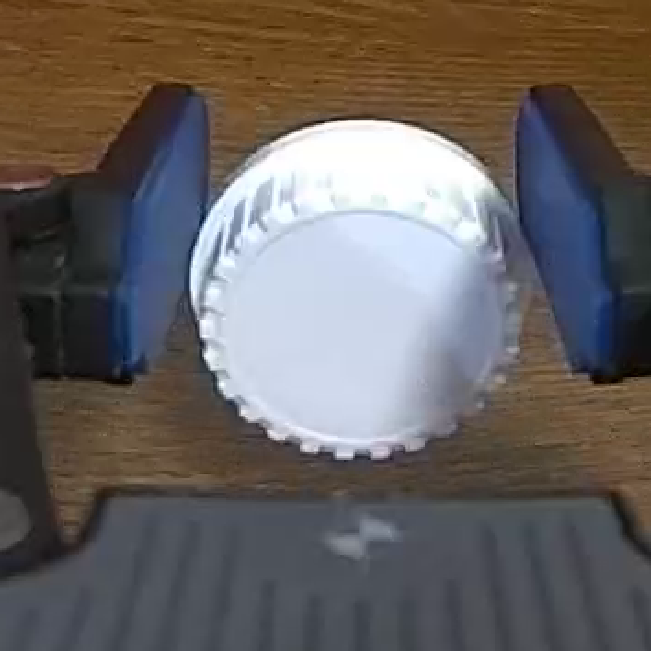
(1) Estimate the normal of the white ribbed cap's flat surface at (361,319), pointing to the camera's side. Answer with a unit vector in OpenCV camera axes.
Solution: [-0.03, 0.40, -0.92]
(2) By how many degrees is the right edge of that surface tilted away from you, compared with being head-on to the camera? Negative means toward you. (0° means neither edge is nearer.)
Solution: -1
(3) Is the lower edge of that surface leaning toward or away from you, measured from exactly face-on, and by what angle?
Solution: 23 deg away
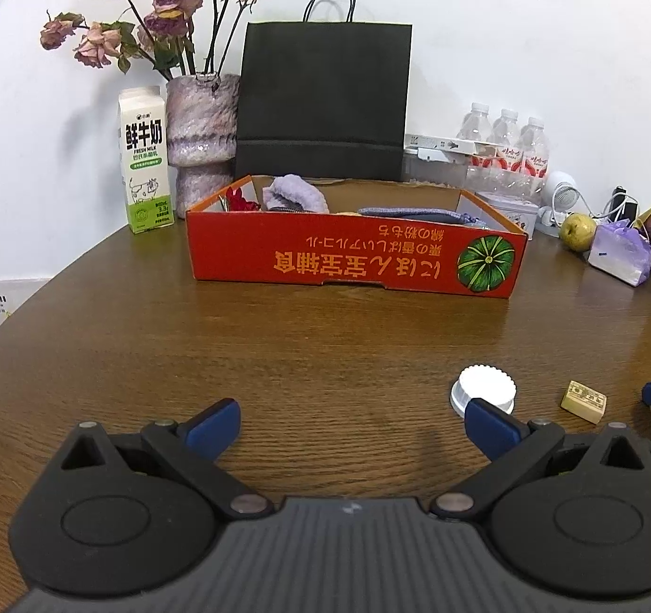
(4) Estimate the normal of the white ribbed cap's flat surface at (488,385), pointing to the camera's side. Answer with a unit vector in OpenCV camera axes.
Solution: [0.02, -0.87, -0.49]
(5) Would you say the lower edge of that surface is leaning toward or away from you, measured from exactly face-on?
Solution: toward
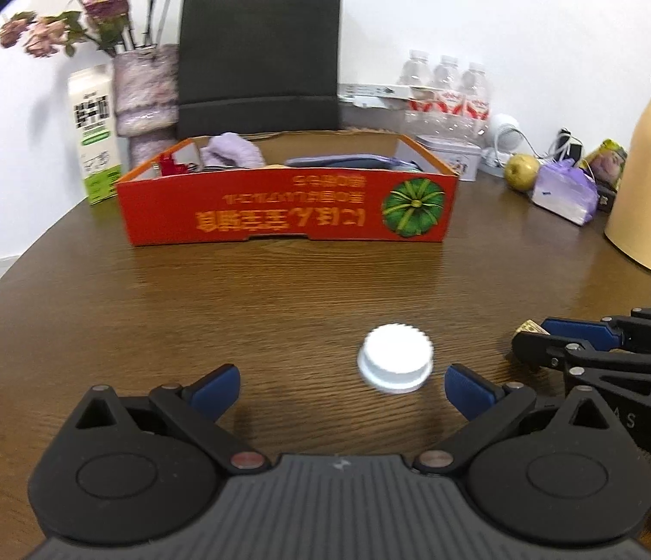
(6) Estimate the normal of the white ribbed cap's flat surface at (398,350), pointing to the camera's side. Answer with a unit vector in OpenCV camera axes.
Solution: [0.00, -0.82, -0.58]
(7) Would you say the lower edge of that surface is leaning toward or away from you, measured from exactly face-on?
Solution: toward
